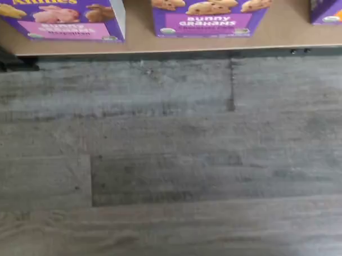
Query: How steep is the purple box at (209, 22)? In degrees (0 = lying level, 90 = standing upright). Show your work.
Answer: Ends: right (270, 21); left (152, 23)
Axis, left to right (right, down, forward): [1.00, 0.00, -0.03]
Up: [-0.01, -0.11, -0.99]
Result: 1°.
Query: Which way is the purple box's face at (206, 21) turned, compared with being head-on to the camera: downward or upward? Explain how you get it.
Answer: Normal (right, down, forward): [-0.01, 1.00, -0.09]
Result: Downward.
